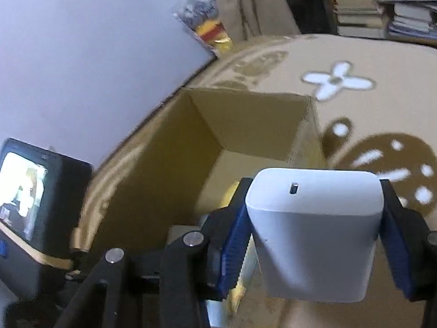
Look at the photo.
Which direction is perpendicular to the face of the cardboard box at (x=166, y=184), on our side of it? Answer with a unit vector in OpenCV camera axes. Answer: x=0.79, y=0.18, z=-0.58
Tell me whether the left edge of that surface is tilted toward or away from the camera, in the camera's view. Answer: toward
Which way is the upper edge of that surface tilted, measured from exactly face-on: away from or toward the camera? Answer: toward
